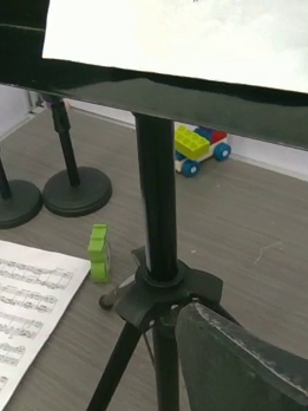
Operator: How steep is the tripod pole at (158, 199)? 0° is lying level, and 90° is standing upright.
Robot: 88°.
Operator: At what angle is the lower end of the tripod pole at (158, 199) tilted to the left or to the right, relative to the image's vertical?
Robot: Right by 3°.
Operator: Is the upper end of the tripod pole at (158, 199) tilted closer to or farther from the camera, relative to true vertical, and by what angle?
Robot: Closer by 2°.
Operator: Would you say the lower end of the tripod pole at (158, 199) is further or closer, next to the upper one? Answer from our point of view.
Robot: Further.
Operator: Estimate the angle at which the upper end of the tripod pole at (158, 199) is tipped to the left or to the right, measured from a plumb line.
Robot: 0°.
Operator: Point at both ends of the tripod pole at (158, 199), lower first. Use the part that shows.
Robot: (163, 283) and (153, 112)
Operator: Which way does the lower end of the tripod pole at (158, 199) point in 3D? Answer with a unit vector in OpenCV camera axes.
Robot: [0.06, 0.73, 0.68]
